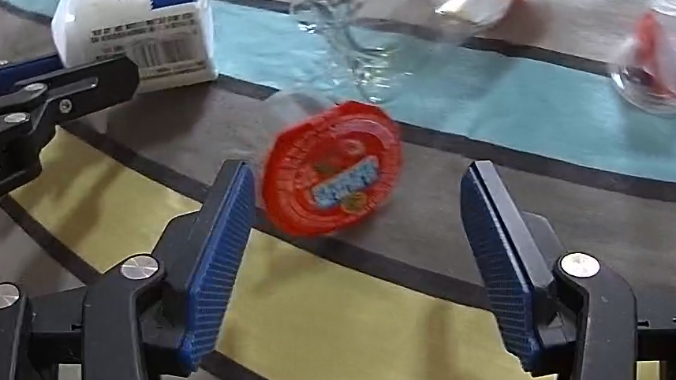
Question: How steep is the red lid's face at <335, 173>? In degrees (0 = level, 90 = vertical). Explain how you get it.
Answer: Normal (right, down, forward): x=0.43, y=0.57, z=-0.70
Up: x=-0.19, y=-0.47, z=-0.86
Result: 75°

